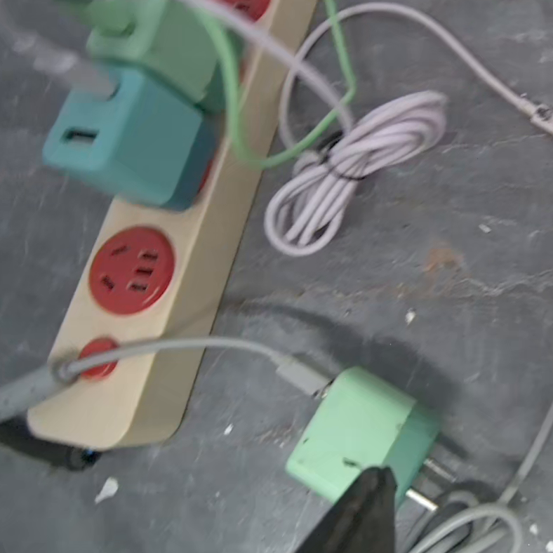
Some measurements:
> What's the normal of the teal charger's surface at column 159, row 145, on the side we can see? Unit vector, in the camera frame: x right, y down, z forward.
[0.82, 0.18, -0.54]
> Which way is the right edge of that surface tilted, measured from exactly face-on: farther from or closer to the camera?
farther from the camera
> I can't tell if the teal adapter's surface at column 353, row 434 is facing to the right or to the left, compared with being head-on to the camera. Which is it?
to the left
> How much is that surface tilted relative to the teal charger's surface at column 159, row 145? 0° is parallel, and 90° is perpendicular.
83 degrees
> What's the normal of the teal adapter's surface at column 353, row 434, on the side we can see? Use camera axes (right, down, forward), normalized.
[-0.40, -0.21, -0.89]
